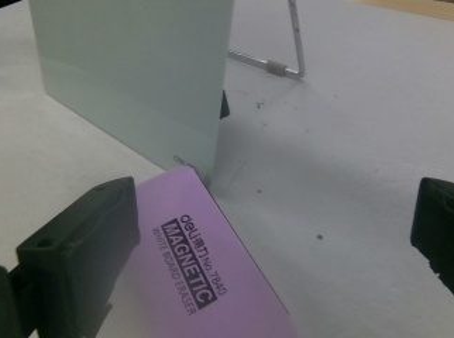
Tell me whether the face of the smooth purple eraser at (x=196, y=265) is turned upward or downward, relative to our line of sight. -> up
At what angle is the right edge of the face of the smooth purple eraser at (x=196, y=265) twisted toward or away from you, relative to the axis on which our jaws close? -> toward by 5°
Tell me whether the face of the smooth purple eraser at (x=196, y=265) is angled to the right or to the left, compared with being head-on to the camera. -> left
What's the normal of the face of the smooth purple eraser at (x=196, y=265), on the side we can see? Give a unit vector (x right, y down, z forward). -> [-0.12, -0.64, -0.76]
